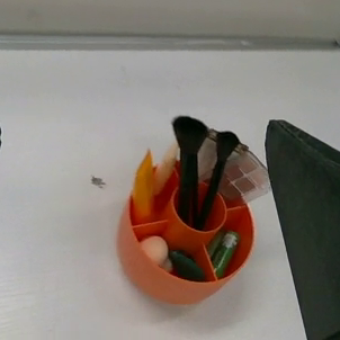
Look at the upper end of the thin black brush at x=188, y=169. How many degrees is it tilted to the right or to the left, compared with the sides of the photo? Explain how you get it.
Ends: upper x=191, y=116; lower x=186, y=225
Result: 3 degrees right

